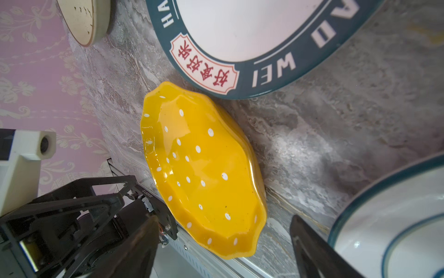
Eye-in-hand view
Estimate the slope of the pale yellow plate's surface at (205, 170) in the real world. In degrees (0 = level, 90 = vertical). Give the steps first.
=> Normal (right, down, forward): [-0.62, 0.34, -0.70]
Up: [-0.63, 0.33, -0.70]
Result: 1 degree
